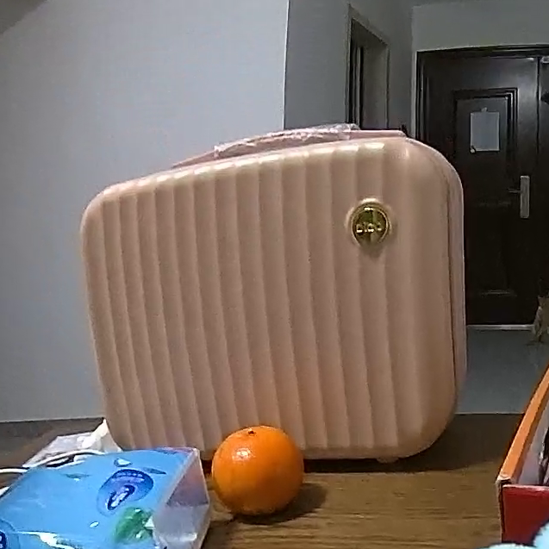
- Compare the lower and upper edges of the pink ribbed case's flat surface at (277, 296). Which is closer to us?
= the upper edge
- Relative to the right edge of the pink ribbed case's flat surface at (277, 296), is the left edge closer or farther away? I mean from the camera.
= farther away
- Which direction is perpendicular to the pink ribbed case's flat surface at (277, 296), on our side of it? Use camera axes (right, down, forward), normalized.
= [-0.39, 0.11, -0.91]
